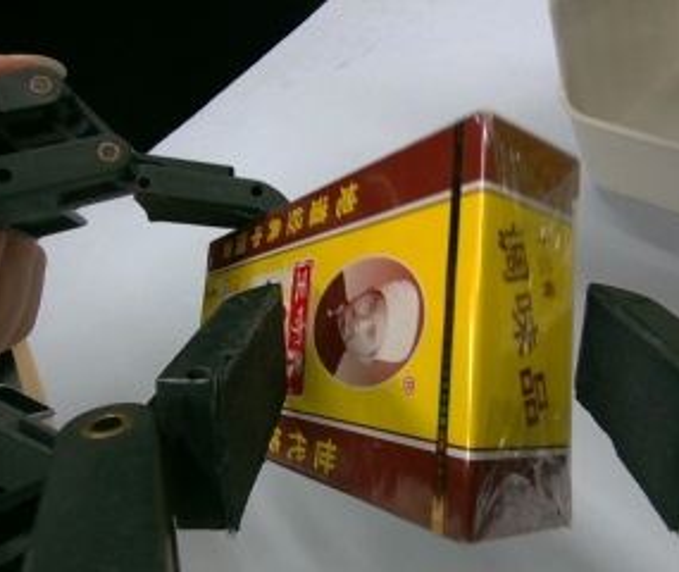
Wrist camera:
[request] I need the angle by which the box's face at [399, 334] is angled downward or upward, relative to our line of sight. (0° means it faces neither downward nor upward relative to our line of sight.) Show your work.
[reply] Normal (right, down, forward): [-0.86, -0.14, -0.50]
Result: 8 degrees up.
